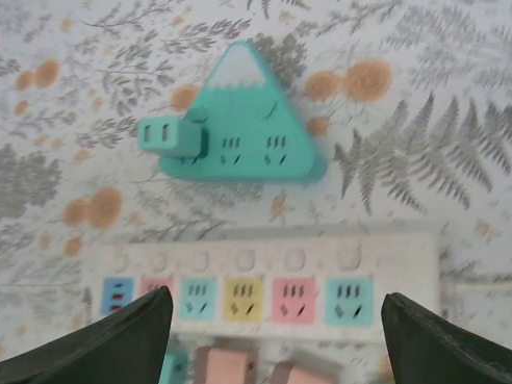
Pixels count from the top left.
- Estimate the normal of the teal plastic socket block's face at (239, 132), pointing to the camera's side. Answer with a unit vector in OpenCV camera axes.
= x=-0.43, y=-0.12, z=-0.90
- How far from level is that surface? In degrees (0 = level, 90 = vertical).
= 11 deg
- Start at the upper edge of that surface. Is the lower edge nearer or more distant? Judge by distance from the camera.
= Nearer
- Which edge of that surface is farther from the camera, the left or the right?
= The left edge
